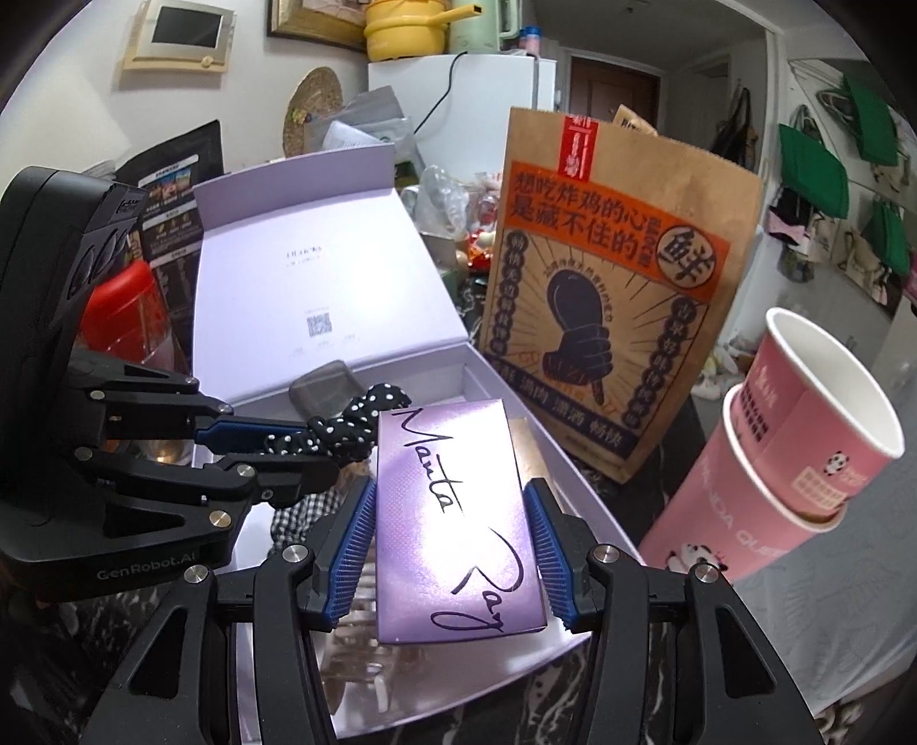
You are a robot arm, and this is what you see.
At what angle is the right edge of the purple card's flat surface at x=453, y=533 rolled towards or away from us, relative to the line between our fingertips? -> 4° towards us
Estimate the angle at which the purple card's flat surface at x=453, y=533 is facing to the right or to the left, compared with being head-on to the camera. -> 4° to the left
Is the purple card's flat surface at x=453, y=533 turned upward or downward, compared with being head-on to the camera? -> upward
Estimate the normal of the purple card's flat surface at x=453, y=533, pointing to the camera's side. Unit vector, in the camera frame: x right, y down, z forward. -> (-0.05, -0.70, -0.71)
